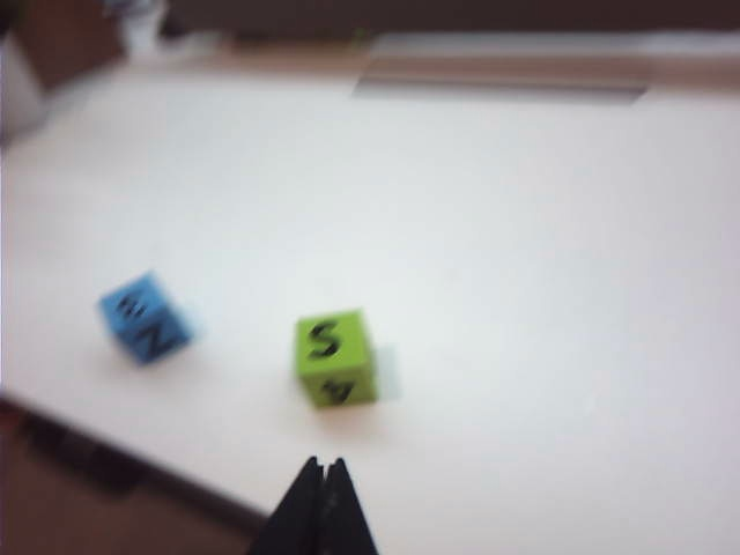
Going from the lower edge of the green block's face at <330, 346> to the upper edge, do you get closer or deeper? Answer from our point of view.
Deeper.

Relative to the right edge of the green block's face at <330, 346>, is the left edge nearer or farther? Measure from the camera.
Farther.

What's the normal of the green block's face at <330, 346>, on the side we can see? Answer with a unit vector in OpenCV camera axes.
[-0.18, -0.69, -0.70]

